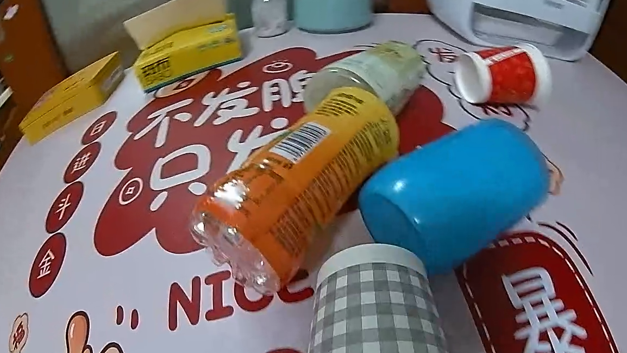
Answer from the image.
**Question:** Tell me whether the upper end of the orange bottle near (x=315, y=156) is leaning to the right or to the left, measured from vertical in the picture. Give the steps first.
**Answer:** Ends: upper (x=409, y=44); lower (x=234, y=280)
Result: to the right

